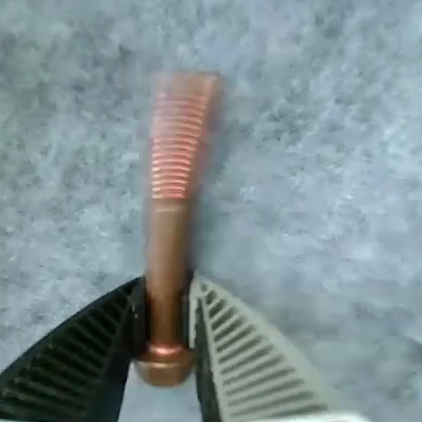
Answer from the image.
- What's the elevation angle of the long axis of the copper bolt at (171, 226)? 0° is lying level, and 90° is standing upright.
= 1°
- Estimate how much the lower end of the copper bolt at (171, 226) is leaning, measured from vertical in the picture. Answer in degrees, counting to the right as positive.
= -5
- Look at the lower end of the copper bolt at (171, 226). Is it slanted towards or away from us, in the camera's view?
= Away
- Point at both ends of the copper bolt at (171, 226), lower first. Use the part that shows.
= (158, 385) and (183, 71)
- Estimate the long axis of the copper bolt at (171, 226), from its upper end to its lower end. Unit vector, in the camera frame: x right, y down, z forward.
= x=-0.10, y=0.93, z=0.36
